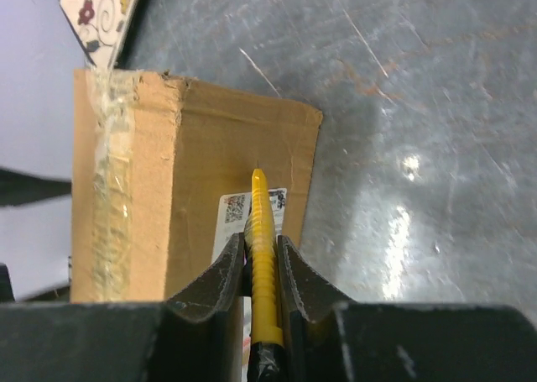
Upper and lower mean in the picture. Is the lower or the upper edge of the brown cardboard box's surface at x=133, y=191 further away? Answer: Lower.
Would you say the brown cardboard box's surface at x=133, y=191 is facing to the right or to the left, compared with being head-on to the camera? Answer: Left.
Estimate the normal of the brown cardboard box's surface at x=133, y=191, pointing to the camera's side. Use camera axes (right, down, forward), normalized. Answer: x=-0.61, y=0.10, z=-0.79
